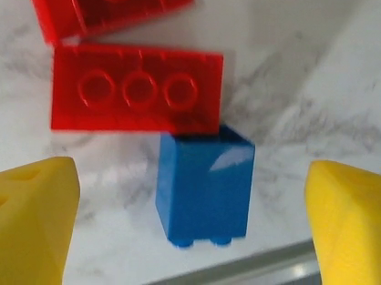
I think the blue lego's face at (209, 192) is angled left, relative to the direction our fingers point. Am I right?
No.
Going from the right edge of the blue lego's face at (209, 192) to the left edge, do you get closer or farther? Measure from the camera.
Closer.
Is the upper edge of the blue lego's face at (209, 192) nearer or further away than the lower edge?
Nearer.
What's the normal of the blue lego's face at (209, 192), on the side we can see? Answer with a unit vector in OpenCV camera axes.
(0.21, 0.28, -0.94)
